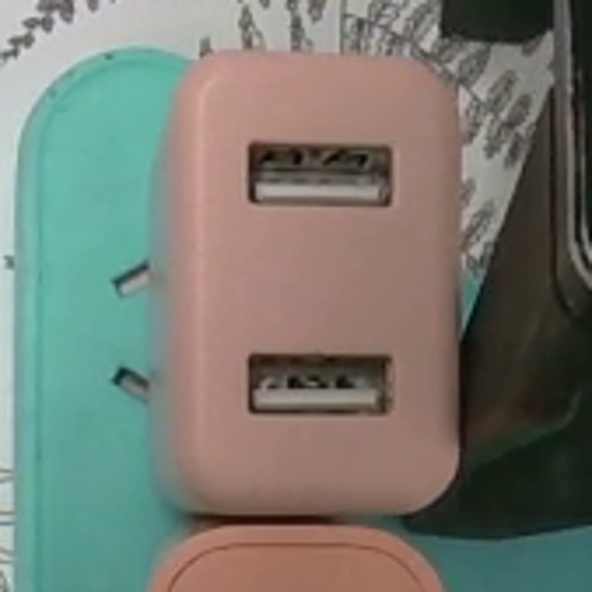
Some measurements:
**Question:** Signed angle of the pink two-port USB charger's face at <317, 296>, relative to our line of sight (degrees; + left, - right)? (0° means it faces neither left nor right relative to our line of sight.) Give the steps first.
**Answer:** Normal (right, down, forward): (0.17, -0.18, -0.97)
Result: -11

